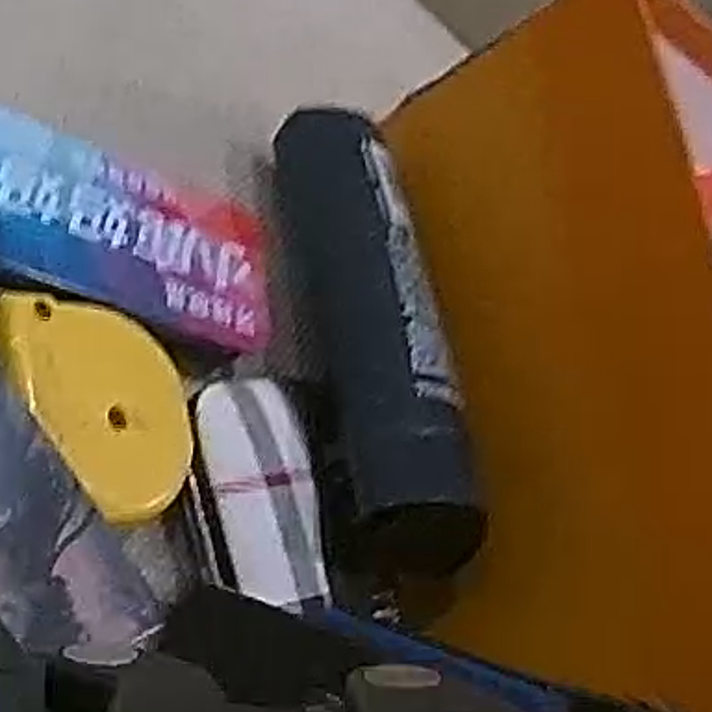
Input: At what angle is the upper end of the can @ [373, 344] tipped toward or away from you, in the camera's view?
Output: 32° away
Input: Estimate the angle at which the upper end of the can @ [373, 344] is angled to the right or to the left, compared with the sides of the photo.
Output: 16° left
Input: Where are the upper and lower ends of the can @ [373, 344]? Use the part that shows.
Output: [300, 109] and [433, 582]
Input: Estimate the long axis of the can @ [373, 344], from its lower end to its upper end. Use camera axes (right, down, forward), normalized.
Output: x=-0.24, y=-0.82, z=0.51
